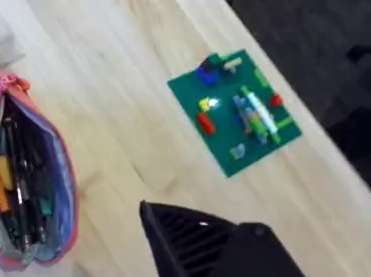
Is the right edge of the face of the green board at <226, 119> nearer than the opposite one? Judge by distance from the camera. no
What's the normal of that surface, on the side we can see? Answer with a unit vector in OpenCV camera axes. x=0.50, y=-0.36, z=-0.79
